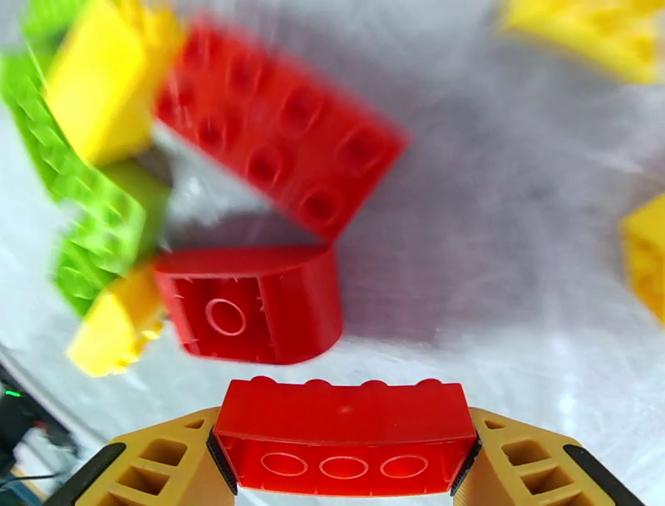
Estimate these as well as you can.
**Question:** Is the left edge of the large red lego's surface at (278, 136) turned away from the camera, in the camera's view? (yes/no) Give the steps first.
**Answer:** Normal (right, down, forward): [-0.14, 0.37, -0.92]
Result: Yes

